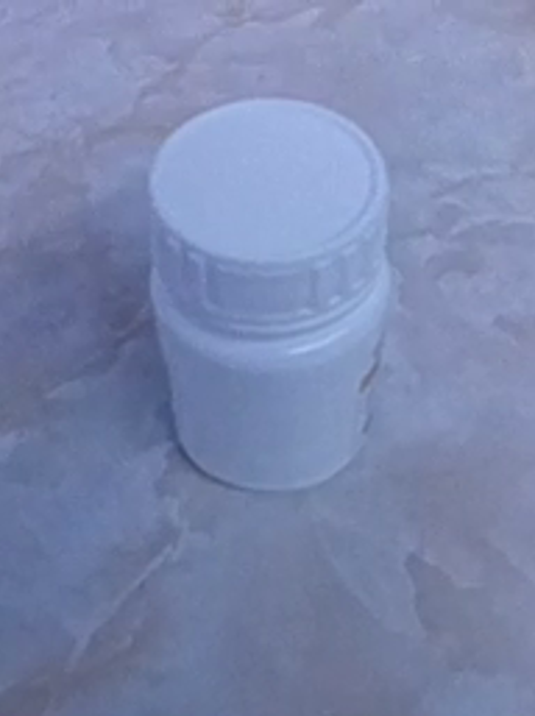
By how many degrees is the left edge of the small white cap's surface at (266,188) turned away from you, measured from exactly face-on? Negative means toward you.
-1

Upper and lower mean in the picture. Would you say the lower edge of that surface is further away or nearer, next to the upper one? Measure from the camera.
Nearer.

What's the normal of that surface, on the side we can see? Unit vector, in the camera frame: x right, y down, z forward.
[0.01, -0.52, -0.86]

